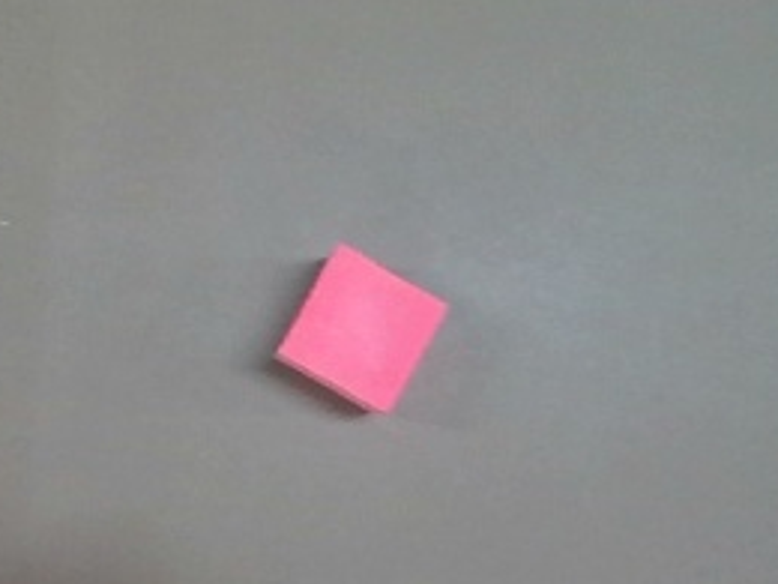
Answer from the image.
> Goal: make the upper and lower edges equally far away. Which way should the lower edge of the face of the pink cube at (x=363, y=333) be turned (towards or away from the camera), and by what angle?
Turn it 4° away from the camera
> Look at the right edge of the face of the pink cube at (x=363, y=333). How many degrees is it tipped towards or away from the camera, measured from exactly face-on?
6° away from the camera
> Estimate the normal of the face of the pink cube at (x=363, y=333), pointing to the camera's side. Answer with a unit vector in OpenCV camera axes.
(0.12, -0.10, -0.99)
